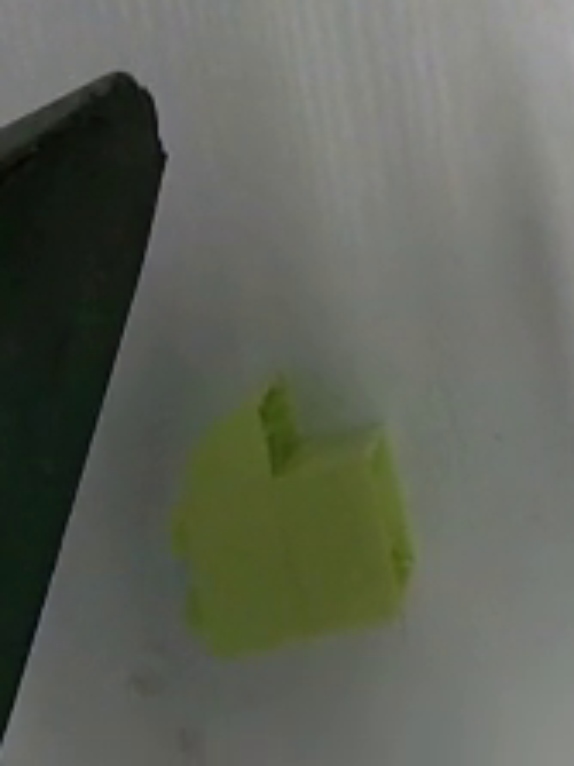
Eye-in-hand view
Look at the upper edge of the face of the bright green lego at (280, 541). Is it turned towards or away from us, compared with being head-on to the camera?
towards us
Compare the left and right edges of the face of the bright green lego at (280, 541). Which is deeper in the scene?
the left edge
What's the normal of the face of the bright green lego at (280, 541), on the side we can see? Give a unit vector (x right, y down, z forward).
[-0.16, 0.17, -0.97]
